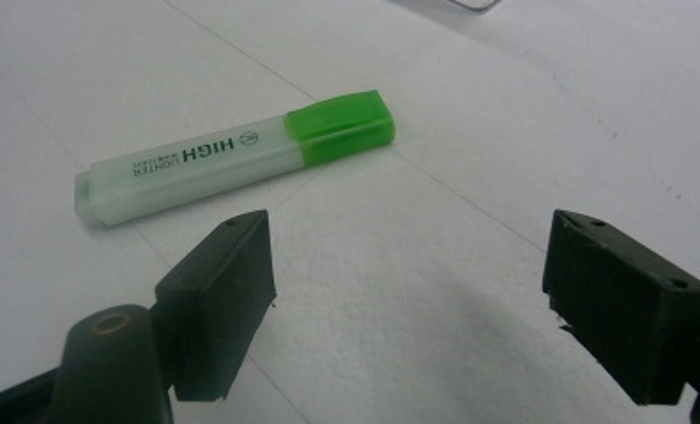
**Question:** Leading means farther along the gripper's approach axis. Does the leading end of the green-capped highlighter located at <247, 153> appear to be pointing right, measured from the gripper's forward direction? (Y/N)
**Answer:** Y

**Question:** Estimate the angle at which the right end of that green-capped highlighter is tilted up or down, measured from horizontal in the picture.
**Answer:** Up by 16°.

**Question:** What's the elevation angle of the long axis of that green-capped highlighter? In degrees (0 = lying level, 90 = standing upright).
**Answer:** 1°.

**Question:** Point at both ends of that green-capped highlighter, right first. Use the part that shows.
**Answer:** <391, 113> and <72, 203>

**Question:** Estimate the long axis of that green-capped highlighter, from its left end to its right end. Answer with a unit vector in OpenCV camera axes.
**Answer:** x=0.94, y=-0.30, z=0.13

